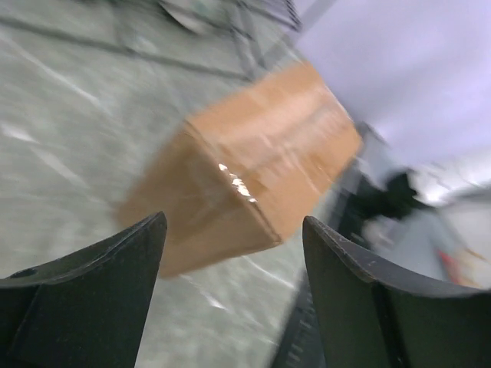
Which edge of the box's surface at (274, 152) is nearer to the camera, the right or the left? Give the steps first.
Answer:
Normal (right, down, forward): x=0.55, y=-0.37, z=-0.75
Result: the left edge
